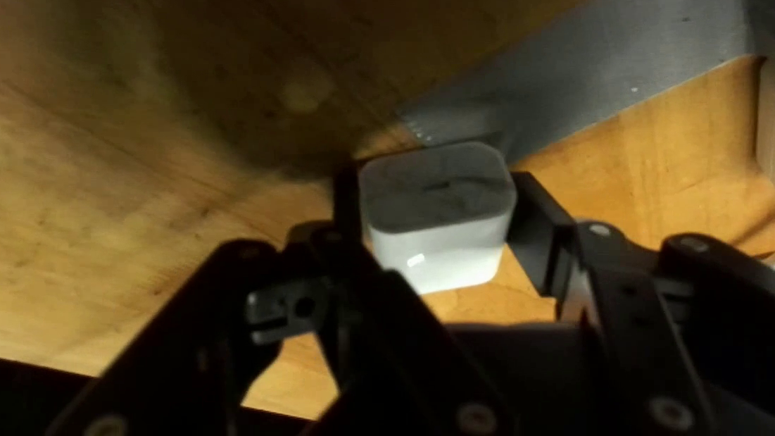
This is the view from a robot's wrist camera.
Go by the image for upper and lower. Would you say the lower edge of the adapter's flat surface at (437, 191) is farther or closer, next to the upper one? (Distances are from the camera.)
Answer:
closer
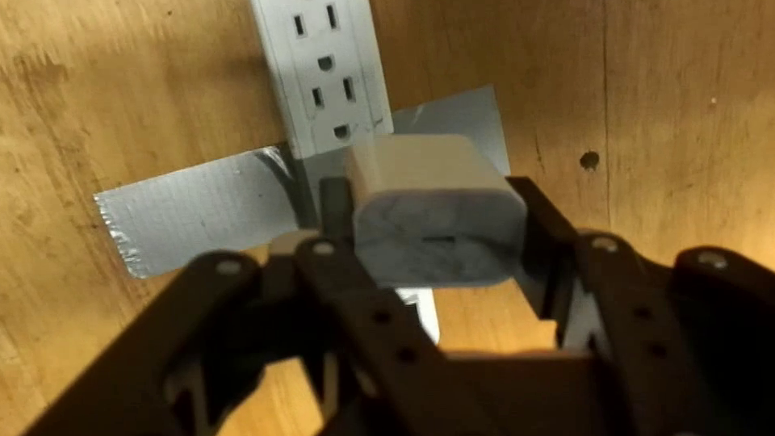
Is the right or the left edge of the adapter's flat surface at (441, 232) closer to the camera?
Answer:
left
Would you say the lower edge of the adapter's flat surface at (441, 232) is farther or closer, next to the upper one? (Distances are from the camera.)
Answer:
farther
